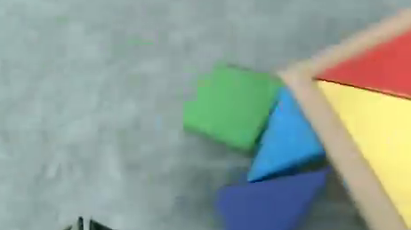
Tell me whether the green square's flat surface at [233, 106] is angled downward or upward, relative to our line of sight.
Upward.

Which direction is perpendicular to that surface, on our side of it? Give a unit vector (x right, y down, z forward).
[-0.14, -0.30, -0.94]

